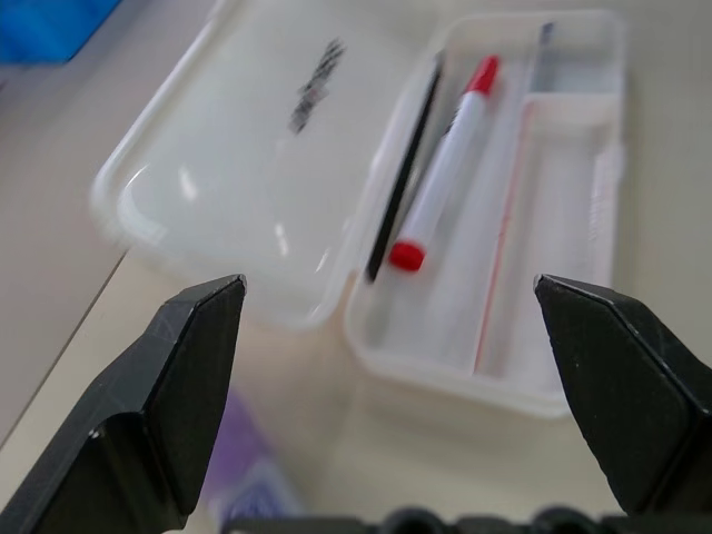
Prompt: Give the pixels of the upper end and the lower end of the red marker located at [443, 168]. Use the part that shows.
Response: [493, 55] and [400, 268]

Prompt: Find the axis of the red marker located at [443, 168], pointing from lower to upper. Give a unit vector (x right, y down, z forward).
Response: (0.40, -0.85, 0.35)

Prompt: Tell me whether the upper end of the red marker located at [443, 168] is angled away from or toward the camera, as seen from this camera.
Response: Away from the camera

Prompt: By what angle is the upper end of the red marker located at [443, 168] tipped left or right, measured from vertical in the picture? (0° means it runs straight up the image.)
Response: Right by 23°

